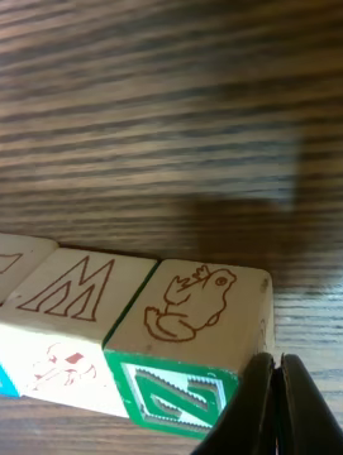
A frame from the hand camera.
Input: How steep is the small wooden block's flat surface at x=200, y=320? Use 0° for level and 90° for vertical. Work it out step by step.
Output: Normal (right, down, forward): x=-0.15, y=-0.81, z=-0.57
Up: x=-0.39, y=0.56, z=-0.73
Result: 89°.
